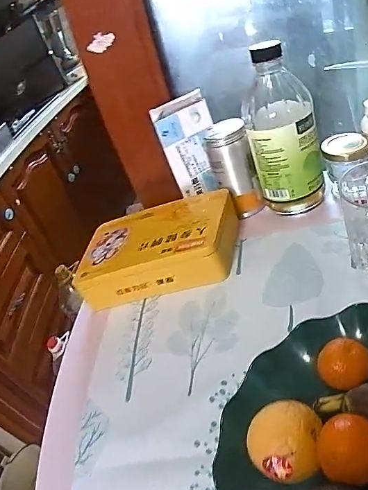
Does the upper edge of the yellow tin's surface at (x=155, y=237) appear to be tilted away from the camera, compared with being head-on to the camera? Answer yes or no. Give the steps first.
Normal (right, down, forward): [-0.39, -0.73, -0.57]
Result: Yes
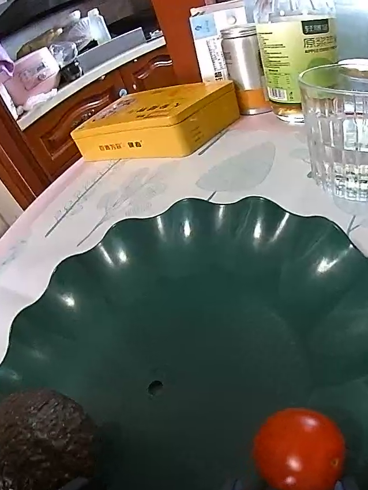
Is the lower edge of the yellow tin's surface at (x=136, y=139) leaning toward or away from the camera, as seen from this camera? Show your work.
Normal (right, down, forward): [-0.58, 0.63, -0.51]
Result: Away
